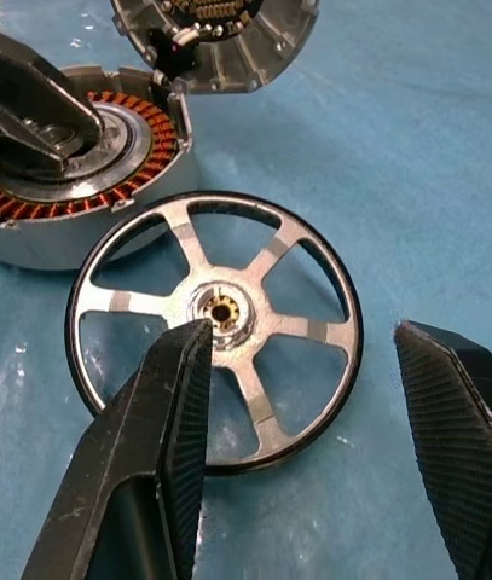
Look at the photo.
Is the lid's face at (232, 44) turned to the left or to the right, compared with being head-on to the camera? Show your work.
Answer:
Normal (right, down, forward): (-0.23, 0.37, -0.90)
Result: to the left
